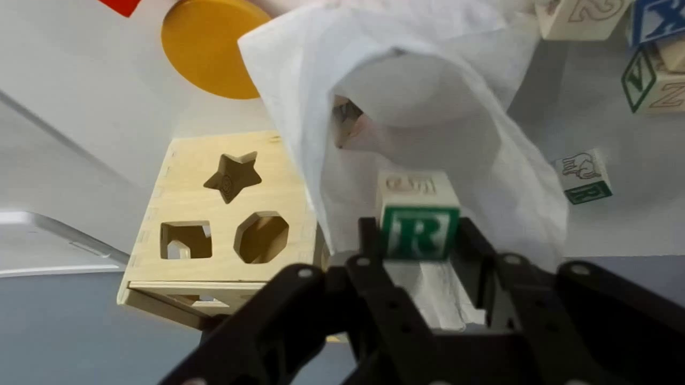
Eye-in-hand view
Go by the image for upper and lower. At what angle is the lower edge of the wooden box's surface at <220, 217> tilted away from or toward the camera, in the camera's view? 29 deg toward
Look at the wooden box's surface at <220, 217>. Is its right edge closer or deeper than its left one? closer
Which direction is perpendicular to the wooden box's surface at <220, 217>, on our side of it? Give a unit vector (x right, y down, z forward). (-0.23, -0.48, -0.85)
